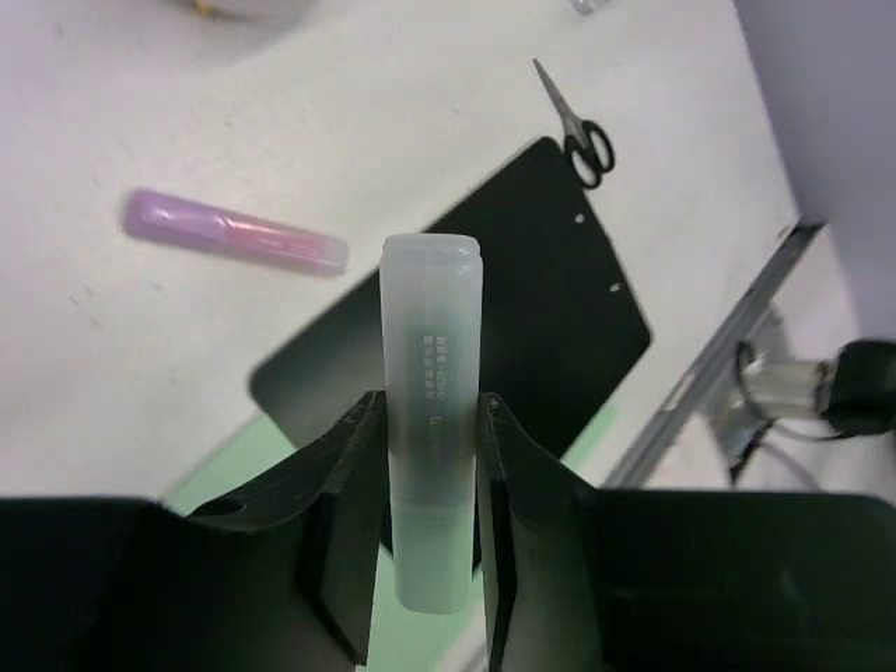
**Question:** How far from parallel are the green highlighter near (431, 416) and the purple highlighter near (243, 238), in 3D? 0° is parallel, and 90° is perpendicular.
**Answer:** 70°

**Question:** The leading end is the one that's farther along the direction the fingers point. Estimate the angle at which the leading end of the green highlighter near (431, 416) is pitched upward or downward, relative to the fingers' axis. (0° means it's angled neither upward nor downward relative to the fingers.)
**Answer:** upward by 63°

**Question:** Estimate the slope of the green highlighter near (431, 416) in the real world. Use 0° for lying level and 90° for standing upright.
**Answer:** 21°

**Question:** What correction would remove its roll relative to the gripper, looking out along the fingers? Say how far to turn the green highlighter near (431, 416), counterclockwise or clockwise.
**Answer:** turn it counterclockwise by 2°

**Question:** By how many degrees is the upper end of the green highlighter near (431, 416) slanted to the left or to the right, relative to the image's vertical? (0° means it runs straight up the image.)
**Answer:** 0°

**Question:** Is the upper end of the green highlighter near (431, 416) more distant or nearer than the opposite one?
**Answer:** nearer

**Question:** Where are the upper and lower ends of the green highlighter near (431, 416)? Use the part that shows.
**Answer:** (432, 234) and (430, 614)

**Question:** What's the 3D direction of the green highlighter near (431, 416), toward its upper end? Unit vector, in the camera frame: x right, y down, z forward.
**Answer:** x=0.02, y=-0.92, z=-0.39

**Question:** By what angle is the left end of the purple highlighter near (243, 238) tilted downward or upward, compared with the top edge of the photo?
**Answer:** upward by 13°

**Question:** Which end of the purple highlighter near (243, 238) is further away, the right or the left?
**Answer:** the right end

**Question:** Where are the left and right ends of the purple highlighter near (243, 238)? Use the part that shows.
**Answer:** (125, 210) and (347, 262)

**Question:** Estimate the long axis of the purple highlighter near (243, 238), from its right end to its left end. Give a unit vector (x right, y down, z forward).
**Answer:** x=-0.79, y=-0.13, z=-0.60

